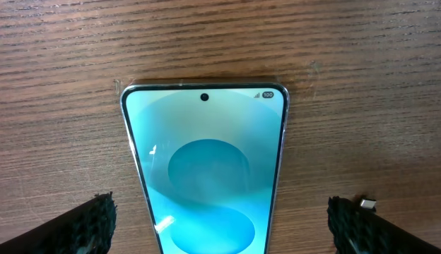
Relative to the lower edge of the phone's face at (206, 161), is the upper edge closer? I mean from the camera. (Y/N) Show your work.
Normal (right, down, forward): x=0.01, y=0.50, z=-0.87
Result: Y
